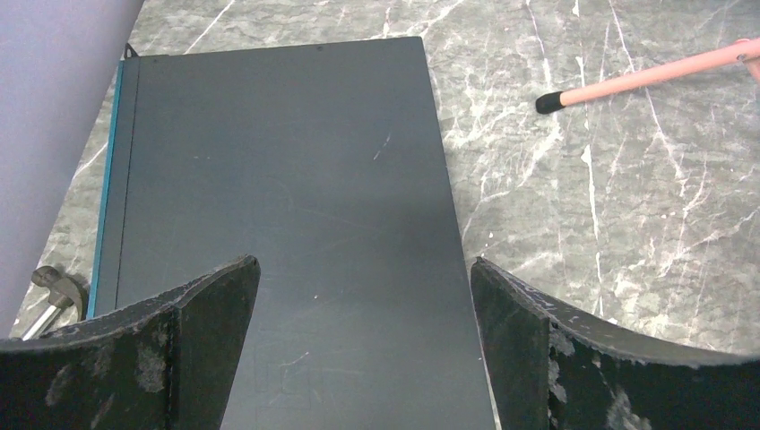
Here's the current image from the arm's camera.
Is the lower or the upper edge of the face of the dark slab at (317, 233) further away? upper
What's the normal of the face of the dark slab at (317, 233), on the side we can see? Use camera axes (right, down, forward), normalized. [0.03, -0.32, -0.95]
